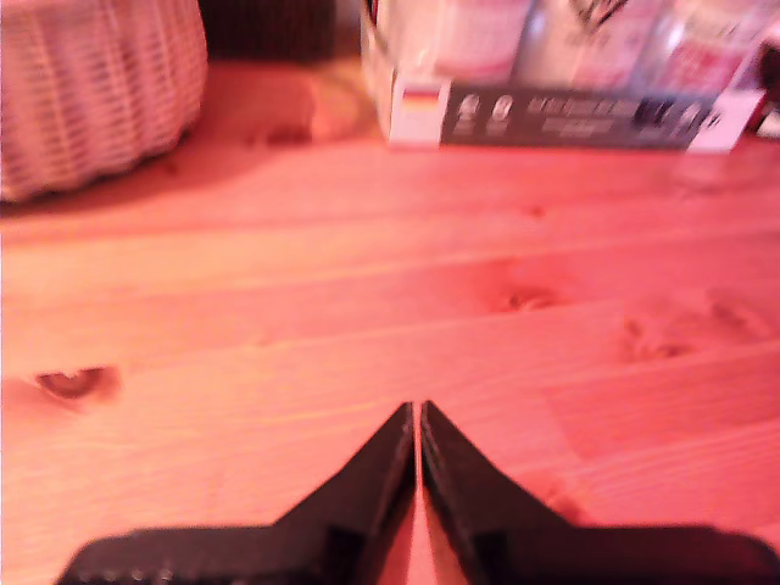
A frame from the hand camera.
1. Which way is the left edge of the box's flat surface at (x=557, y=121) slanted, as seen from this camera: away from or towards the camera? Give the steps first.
Normal (right, down, forward): x=0.14, y=0.73, z=-0.67
Result: towards
